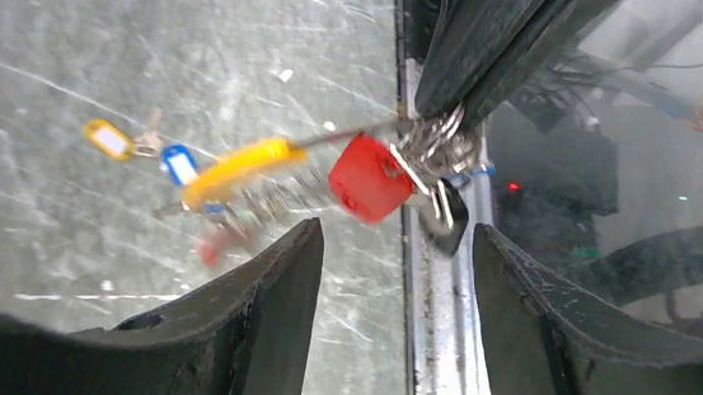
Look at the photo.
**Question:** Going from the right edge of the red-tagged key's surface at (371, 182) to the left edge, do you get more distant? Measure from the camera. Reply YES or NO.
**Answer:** YES

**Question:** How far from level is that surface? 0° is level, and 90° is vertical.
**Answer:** 59°

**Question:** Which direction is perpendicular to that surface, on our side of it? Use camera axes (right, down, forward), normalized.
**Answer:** x=-0.45, y=0.44, z=-0.78

